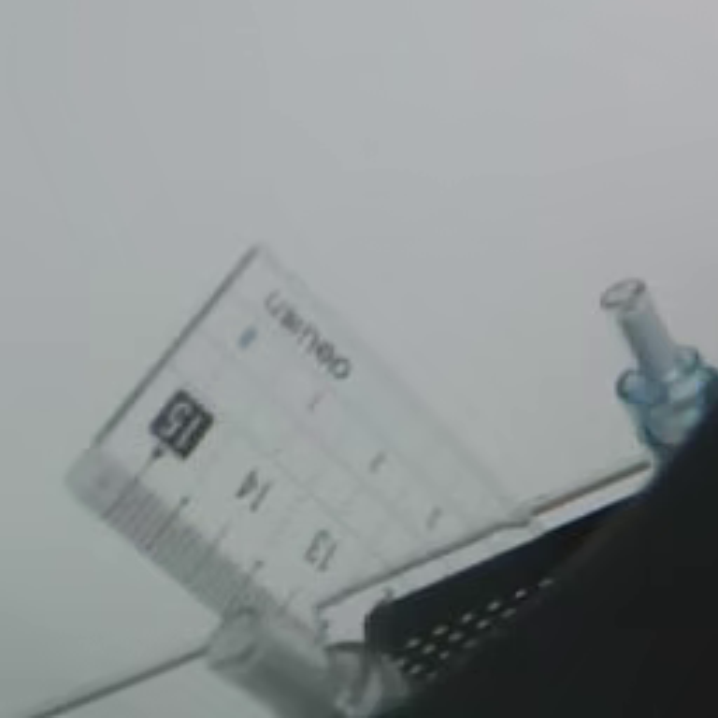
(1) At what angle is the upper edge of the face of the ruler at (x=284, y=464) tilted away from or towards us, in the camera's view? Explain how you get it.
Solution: Normal (right, down, forward): x=0.60, y=-0.06, z=-0.80
Result: 1 degree away
